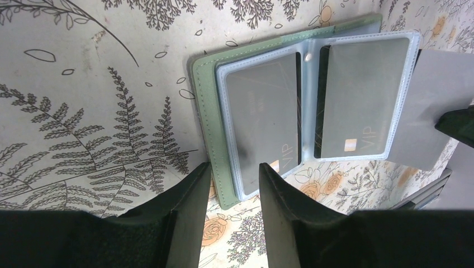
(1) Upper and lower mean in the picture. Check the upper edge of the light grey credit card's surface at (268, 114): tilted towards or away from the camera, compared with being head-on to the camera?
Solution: Towards.
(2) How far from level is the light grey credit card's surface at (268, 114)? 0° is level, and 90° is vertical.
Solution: 2 degrees.
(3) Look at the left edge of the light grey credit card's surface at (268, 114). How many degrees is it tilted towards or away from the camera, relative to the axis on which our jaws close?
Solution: 32 degrees towards.
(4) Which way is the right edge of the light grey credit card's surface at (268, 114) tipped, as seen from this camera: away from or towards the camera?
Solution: Away.
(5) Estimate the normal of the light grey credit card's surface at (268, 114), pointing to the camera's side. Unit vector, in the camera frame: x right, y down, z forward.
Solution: (0.52, 0.36, -0.78)
